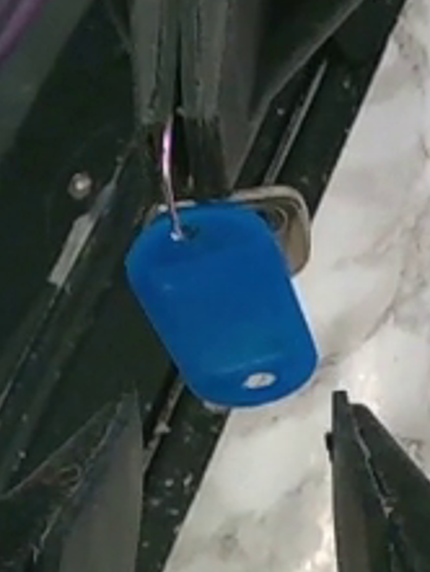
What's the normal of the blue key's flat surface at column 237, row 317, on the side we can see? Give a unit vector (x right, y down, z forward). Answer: [0.09, 0.60, -0.80]
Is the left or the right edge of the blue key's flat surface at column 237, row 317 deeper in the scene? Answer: right
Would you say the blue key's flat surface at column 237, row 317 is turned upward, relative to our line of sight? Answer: nope
